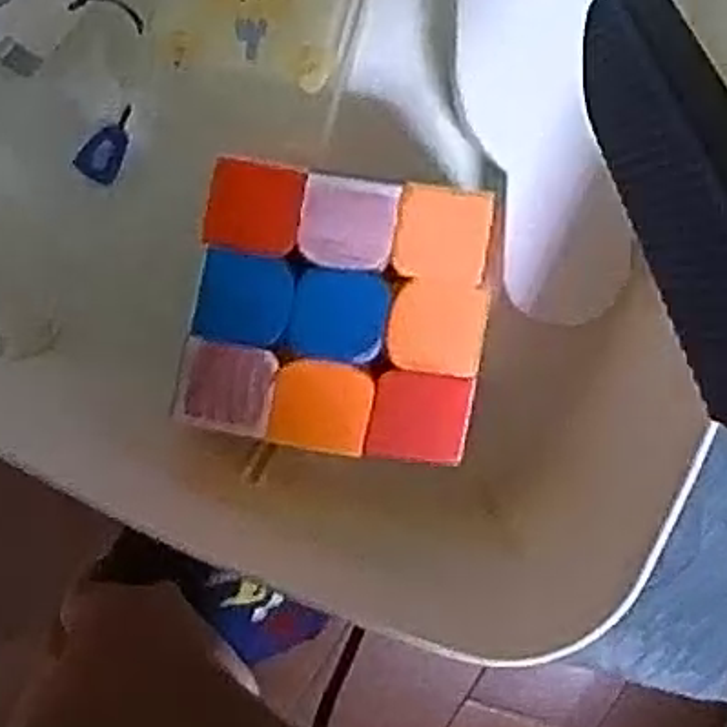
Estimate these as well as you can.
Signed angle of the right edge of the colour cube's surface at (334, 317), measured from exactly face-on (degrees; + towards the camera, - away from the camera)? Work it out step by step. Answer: Normal (right, down, forward): x=0.00, y=0.10, z=-0.99
Result: 1
